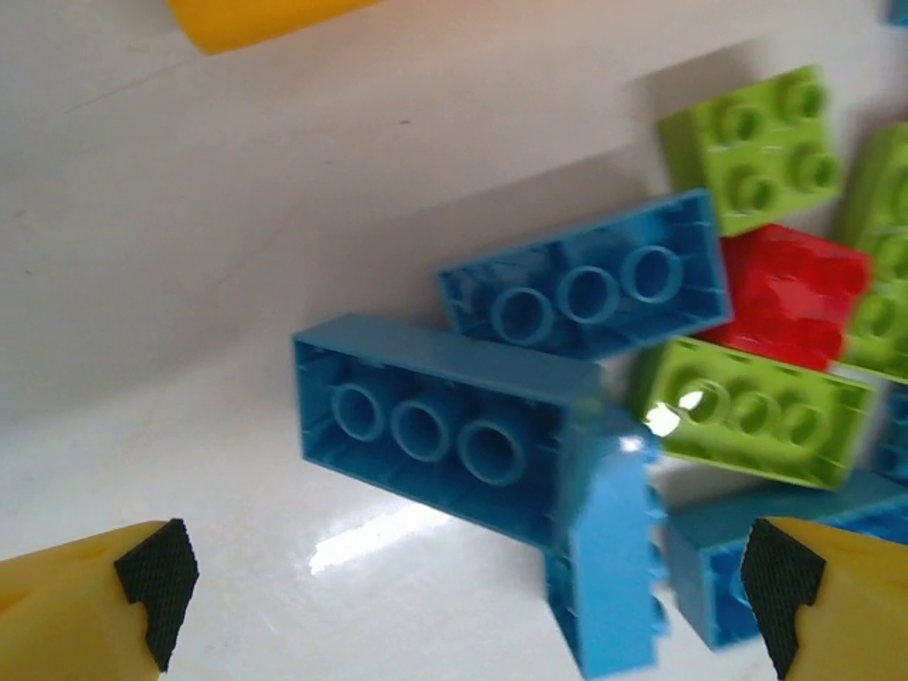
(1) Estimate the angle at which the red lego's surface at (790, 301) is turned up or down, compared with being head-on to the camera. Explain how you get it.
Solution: Normal (right, down, forward): [0.12, 0.17, -0.98]
Result: Down by 9°.
